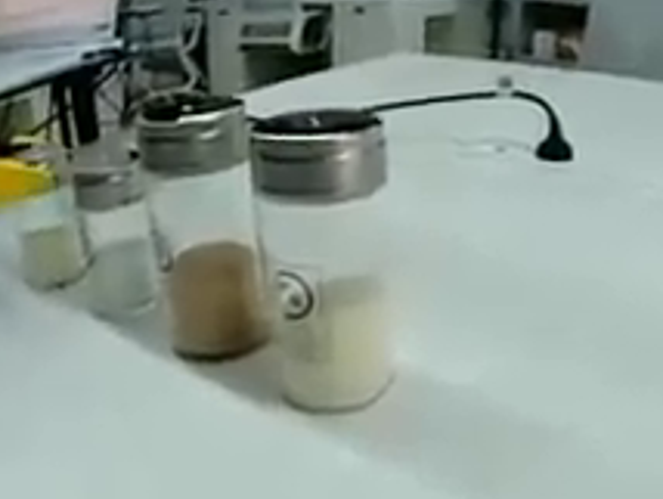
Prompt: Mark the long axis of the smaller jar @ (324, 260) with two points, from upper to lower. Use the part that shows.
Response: (312, 112) and (341, 409)

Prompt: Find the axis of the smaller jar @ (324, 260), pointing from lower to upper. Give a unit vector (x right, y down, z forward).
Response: (-0.09, -0.92, -0.38)

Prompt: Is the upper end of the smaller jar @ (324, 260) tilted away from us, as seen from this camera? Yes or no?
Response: No.

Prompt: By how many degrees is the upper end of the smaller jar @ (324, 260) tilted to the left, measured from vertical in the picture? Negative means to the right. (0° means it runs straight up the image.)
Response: 6

